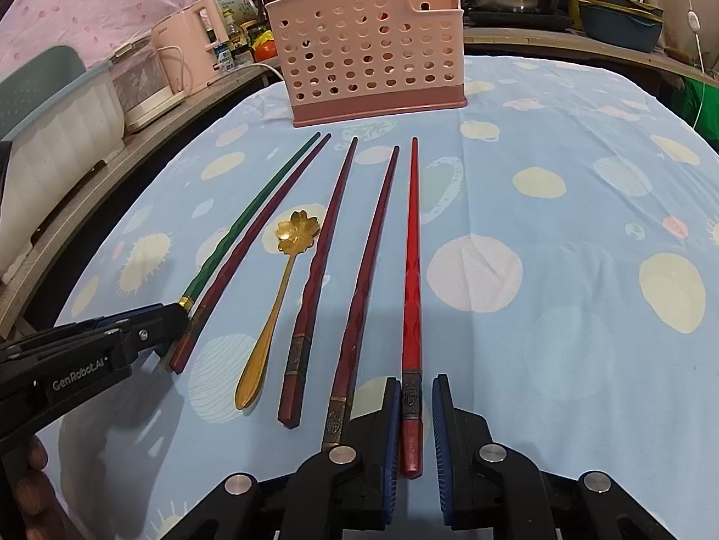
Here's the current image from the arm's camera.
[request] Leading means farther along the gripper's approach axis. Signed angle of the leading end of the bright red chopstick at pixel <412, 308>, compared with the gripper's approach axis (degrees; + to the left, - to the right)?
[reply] 0
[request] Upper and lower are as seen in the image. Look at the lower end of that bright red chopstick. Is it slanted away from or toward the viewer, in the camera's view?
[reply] toward
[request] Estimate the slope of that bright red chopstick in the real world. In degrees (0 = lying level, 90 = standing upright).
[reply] 1°
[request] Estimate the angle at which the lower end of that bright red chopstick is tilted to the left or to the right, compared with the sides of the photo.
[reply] left by 1°
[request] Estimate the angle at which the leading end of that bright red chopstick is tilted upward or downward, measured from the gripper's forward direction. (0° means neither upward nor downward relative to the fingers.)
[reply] up by 37°
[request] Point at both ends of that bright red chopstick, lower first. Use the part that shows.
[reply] <411, 478> and <414, 137>
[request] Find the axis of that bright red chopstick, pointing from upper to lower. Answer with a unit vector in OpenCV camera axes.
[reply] x=-0.11, y=0.72, z=-0.69
